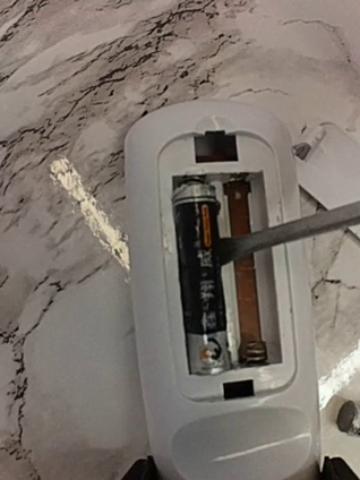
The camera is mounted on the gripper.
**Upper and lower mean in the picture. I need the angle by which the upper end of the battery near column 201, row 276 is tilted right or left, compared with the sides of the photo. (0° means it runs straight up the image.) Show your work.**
Ends: upper column 194, row 178; lower column 209, row 374
Result: left by 4 degrees

